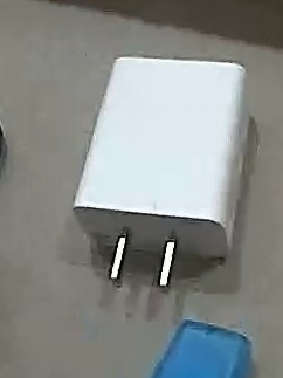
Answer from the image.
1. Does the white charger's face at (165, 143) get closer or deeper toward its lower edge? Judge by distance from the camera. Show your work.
Normal (right, down, forward): [-0.20, -0.48, -0.86]
Result: Closer.
